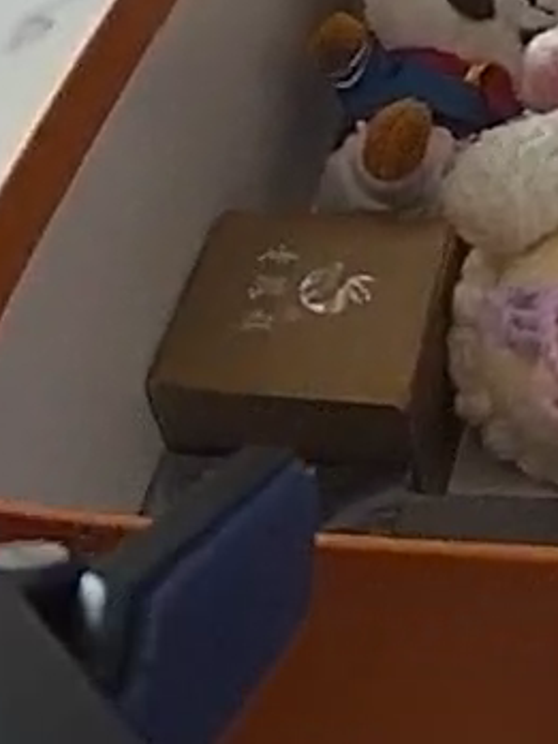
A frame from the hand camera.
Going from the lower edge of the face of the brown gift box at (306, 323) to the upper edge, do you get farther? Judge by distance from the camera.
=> Yes.
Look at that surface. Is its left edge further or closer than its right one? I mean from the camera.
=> Further.
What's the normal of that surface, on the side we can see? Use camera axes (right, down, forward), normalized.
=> x=-0.19, y=-0.67, z=-0.72
